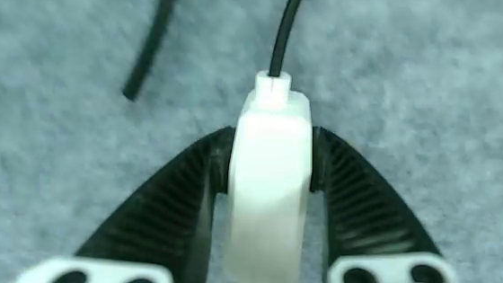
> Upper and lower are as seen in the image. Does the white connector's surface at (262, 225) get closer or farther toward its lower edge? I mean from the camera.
farther
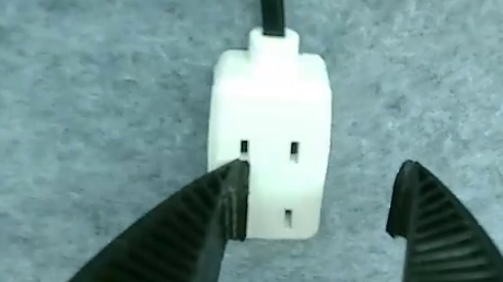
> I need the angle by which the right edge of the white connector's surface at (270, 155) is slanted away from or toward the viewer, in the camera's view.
3 degrees away
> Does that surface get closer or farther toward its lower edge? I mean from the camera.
farther
